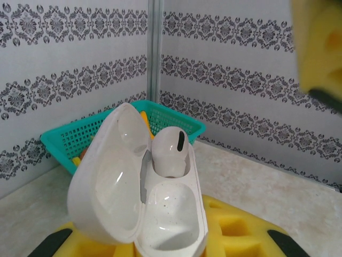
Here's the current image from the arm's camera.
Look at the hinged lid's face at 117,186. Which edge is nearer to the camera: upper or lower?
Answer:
the lower edge
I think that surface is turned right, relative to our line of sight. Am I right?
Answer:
yes
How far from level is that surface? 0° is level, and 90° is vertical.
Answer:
53°
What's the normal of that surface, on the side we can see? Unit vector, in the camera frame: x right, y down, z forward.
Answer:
x=0.83, y=-0.45, z=-0.32
